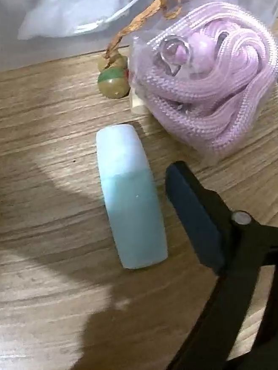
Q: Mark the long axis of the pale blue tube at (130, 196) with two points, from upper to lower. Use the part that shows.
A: (116, 124) and (142, 268)
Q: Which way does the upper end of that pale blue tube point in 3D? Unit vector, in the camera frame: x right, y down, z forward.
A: [-0.20, -0.95, 0.25]
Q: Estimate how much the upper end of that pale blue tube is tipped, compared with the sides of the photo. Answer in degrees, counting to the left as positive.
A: 10
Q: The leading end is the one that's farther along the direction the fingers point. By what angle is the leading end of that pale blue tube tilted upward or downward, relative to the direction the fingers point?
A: 38° up
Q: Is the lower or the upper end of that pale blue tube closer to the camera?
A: lower
